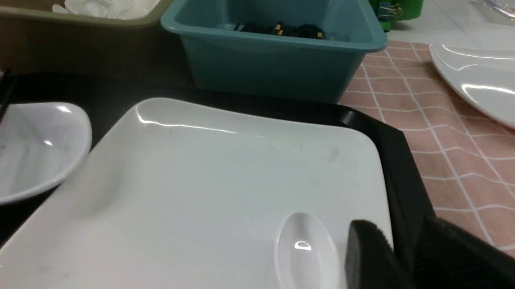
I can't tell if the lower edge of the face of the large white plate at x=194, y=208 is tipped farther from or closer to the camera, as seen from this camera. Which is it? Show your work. Normal (right, down, forward): [0.07, -0.75, -0.66]
Result: closer to the camera
